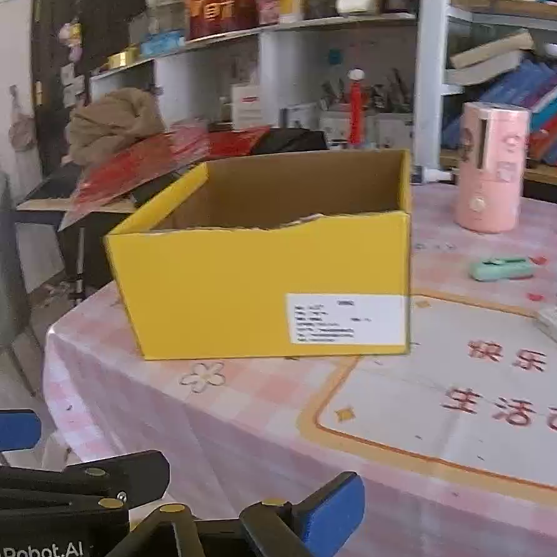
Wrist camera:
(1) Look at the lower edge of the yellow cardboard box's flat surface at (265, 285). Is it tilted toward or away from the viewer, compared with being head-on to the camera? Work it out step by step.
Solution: Normal (right, down, forward): [-0.21, 0.47, -0.86]
Result: away
